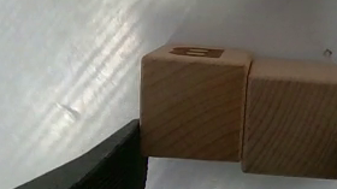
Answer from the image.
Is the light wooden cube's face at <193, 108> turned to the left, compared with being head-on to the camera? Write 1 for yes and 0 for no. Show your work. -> Normal (right, down, forward): [-0.20, 0.23, -0.95]
Result: 1
